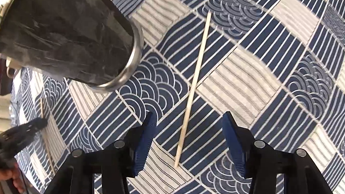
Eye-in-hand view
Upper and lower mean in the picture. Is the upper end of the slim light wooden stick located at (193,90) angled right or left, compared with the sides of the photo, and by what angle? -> 13 degrees right
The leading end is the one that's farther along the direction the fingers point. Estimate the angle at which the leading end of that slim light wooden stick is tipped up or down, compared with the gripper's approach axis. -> 64 degrees up
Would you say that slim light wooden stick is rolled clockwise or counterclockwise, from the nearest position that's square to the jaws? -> clockwise
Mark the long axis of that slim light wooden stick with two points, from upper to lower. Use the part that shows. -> (209,11) and (174,167)
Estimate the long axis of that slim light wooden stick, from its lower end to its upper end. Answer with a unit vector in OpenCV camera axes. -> [0.23, -0.97, 0.04]
